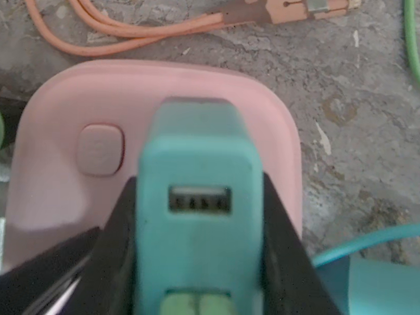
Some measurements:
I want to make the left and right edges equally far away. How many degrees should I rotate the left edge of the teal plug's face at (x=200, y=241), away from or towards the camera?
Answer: turn it 1 deg away from the camera
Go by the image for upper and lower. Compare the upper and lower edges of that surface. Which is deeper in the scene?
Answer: lower
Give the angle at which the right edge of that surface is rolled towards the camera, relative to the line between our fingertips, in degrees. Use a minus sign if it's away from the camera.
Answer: 2
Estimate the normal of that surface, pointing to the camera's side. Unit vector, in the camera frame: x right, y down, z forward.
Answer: x=0.04, y=0.28, z=-0.96
